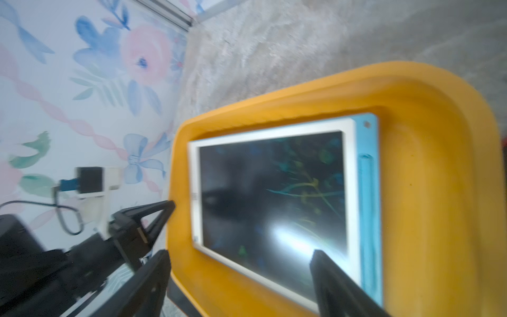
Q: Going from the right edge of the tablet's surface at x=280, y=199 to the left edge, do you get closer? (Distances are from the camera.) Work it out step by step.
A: Normal (right, down, forward): (-0.61, 0.04, -0.79)
Result: No.
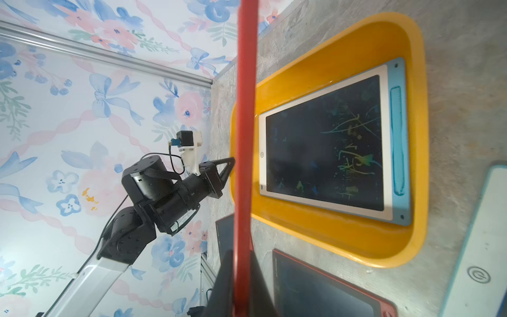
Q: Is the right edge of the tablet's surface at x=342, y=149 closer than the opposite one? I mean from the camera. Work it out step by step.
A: Normal (right, down, forward): (-0.82, -0.02, -0.57)
Result: Yes.
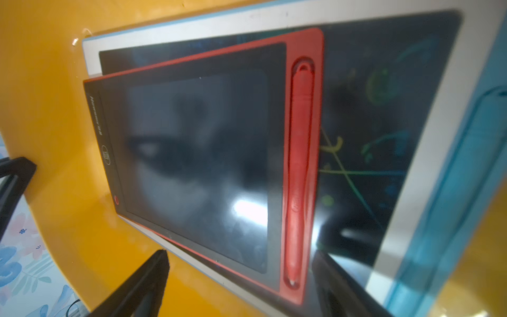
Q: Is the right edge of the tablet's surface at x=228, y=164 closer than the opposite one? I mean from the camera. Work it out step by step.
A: Normal (right, down, forward): (-0.42, 0.26, -0.87)
Result: Yes.
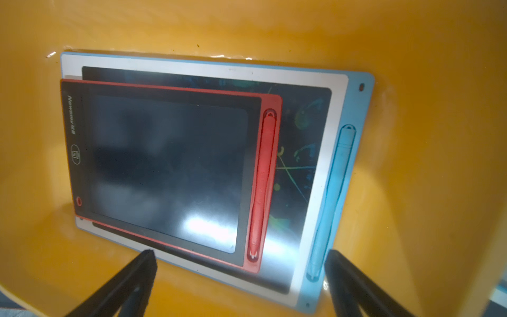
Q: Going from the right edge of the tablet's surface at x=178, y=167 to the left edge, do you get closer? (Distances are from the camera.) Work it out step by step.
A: Normal (right, down, forward): (-0.18, 0.22, -0.96)
Result: No.
